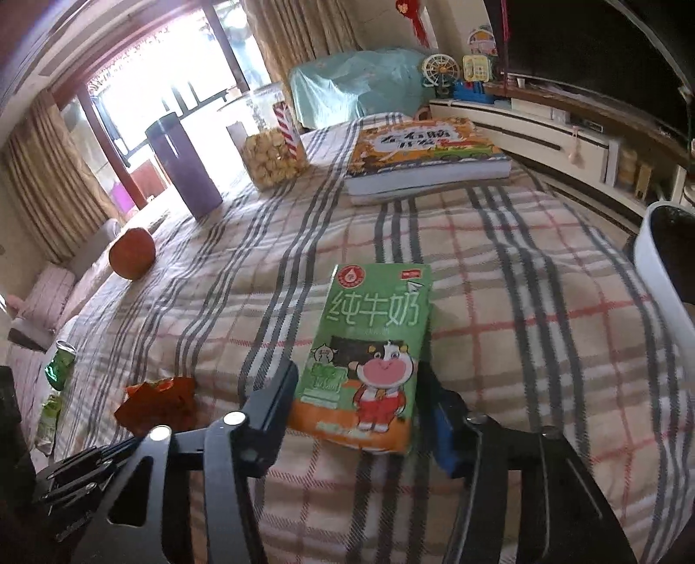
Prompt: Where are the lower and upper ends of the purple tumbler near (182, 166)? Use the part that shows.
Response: (211, 212) and (156, 120)

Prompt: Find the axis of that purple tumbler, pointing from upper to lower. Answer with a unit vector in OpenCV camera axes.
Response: (0.33, 0.70, 0.63)

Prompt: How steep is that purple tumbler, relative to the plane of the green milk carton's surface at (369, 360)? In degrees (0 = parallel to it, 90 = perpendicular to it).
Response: 79°.

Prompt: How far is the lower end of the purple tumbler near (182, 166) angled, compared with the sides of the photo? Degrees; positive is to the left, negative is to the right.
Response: -31

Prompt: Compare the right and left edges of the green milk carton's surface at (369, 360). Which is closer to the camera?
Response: The right edge.

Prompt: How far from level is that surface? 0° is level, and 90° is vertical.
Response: 6°.

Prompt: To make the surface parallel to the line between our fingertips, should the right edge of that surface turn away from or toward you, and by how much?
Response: Turn it 15° away from me.

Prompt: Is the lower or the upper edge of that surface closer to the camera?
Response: The lower edge.

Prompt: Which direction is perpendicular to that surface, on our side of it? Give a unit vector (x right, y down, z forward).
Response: (-0.27, -0.59, -0.76)

